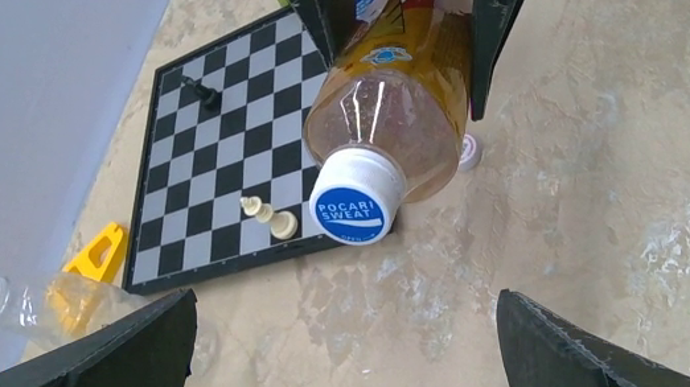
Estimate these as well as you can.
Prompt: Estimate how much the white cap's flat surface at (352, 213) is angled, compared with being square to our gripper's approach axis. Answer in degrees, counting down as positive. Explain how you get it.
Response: Normal (right, down, forward): (-0.29, 0.56, -0.78)
Fingers: (0.03, -0.71, 0.70)
Result: -10

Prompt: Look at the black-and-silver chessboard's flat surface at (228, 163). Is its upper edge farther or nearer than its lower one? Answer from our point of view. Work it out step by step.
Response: Normal (right, down, forward): (-0.49, -0.40, -0.78)
Result: farther

